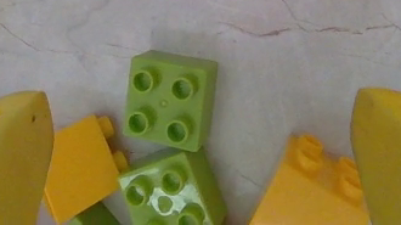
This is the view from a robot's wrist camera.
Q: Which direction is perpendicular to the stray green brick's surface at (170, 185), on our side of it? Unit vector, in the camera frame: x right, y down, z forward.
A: (-0.25, 0.26, -0.93)
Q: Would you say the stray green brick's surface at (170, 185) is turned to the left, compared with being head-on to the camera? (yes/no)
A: Yes
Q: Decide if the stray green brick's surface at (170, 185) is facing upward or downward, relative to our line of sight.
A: Downward
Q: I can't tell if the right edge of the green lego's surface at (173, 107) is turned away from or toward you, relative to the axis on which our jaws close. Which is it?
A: Toward me
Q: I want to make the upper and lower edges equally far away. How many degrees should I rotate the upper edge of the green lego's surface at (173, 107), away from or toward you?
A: Turn it 13° away from me
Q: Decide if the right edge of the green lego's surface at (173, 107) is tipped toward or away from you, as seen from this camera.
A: Toward me
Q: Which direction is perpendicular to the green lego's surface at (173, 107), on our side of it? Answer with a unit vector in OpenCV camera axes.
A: (-0.26, 0.23, -0.94)
